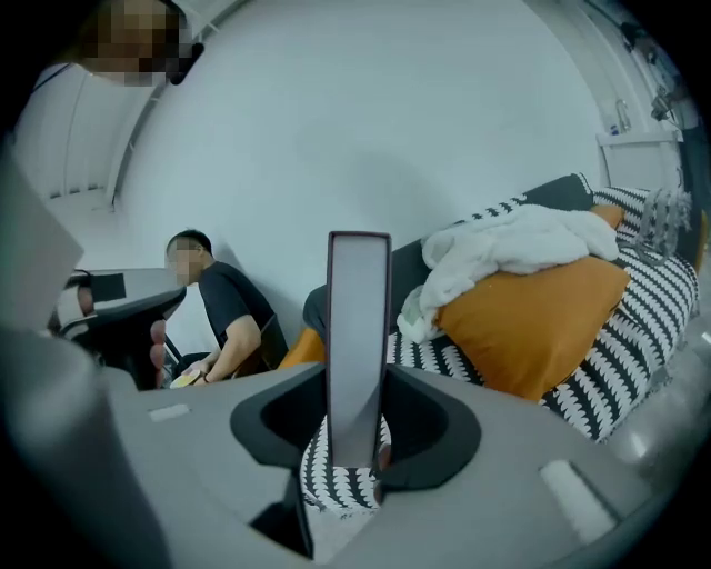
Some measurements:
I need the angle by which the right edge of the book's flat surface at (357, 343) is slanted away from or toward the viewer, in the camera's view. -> 2 degrees away
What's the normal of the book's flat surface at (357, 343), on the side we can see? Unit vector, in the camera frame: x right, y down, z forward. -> x=0.02, y=0.02, z=-1.00
